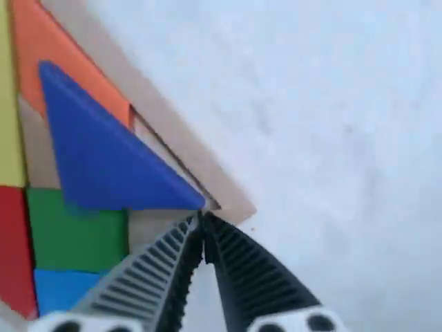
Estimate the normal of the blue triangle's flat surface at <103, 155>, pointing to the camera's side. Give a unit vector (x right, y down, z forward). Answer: x=-0.03, y=0.35, z=-0.94
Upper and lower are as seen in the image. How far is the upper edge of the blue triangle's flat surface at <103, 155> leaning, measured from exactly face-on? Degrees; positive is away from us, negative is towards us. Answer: -20
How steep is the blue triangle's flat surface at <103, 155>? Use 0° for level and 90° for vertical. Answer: 1 deg
